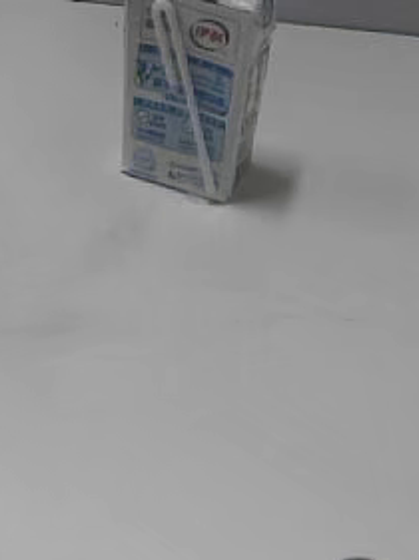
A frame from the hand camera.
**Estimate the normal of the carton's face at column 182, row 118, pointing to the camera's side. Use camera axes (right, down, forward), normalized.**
[-0.40, 0.59, -0.70]

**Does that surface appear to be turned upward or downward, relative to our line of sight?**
Downward.

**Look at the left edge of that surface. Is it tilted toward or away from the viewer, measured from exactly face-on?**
Away from the viewer.

